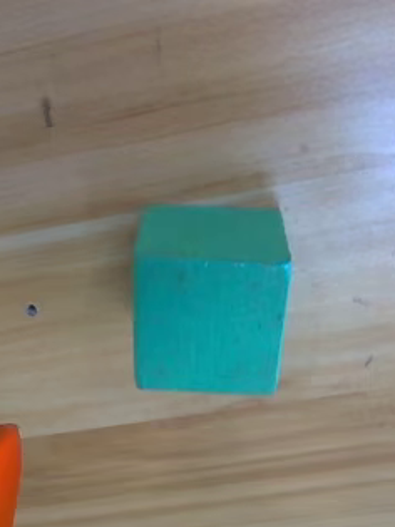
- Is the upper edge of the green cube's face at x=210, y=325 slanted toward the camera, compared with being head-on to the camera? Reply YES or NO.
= YES
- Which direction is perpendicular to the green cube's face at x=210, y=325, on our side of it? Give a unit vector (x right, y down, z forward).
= (-0.02, 0.39, -0.92)
